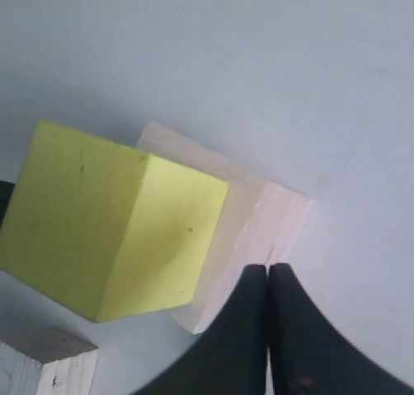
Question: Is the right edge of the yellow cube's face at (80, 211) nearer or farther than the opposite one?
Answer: Nearer

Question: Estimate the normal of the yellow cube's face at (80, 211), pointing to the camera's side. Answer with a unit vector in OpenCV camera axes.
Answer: (-0.51, -0.11, -0.86)

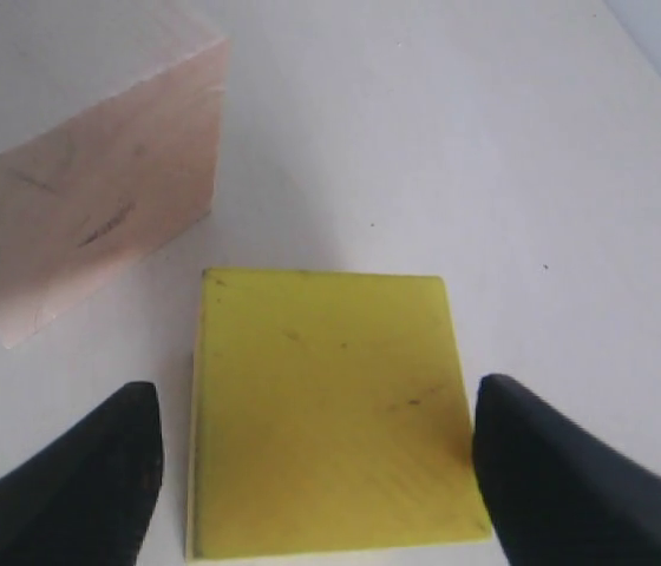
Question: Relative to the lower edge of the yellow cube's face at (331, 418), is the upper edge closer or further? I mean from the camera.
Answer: Further

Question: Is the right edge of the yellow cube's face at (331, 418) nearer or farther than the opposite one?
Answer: Farther

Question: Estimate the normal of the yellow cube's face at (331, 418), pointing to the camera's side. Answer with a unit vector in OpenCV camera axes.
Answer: (0.22, -0.44, -0.87)

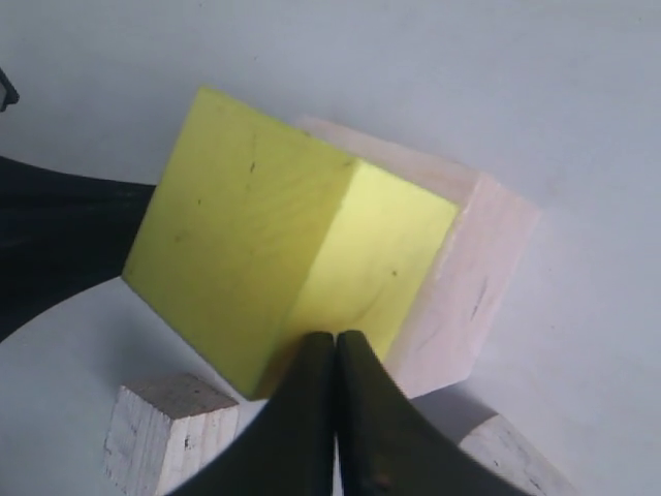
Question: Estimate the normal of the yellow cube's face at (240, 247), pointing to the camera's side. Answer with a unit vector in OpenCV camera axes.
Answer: (-0.58, -0.12, -0.81)

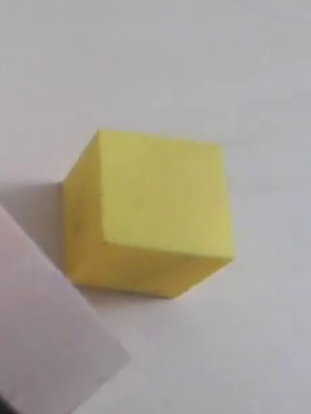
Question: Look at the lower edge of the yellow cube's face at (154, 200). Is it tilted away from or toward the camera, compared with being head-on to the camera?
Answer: Toward

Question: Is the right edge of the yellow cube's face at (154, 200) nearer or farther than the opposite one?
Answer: Farther

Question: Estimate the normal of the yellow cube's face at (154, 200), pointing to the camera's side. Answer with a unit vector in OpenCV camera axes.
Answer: (0.40, -0.37, -0.84)

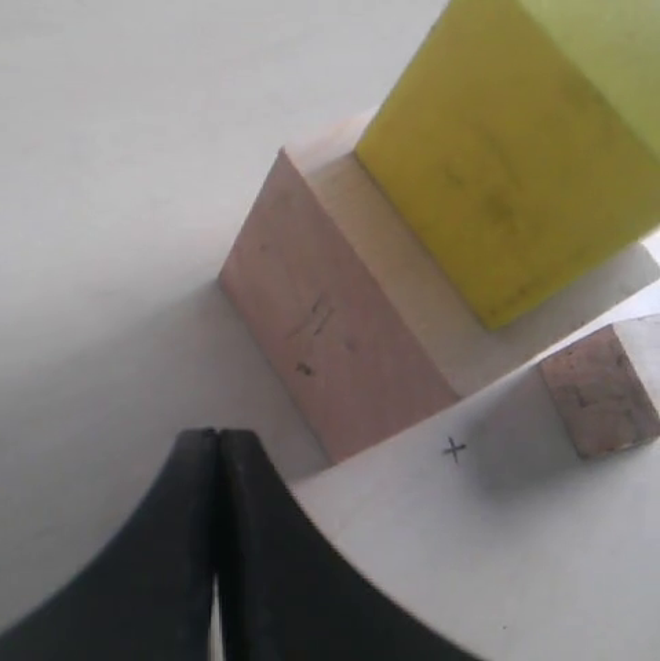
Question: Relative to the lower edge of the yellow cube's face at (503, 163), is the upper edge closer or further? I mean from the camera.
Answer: Closer

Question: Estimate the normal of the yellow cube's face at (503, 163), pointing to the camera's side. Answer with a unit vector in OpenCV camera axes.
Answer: (-0.75, 0.40, -0.52)

